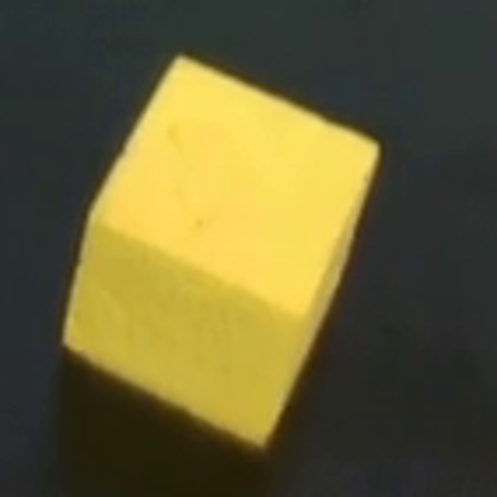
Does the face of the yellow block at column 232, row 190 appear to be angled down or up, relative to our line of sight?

up

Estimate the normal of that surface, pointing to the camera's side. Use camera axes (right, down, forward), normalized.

x=0.19, y=-0.49, z=-0.85

